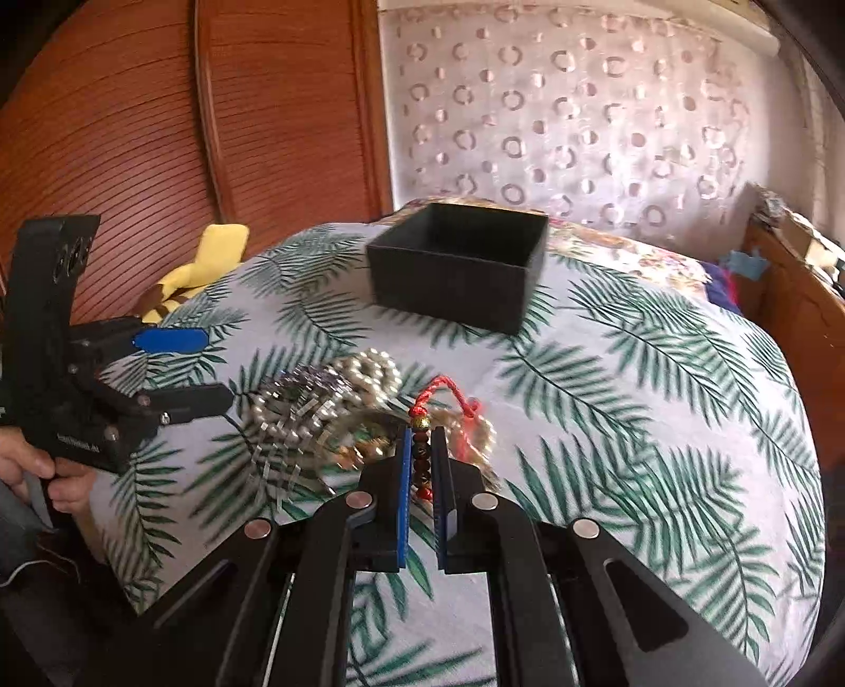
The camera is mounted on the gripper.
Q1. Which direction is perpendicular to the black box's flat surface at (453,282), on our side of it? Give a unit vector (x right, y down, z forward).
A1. [-0.45, 0.60, -0.66]

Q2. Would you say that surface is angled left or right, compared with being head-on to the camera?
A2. left

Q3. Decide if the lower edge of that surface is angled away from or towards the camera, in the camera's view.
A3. away from the camera

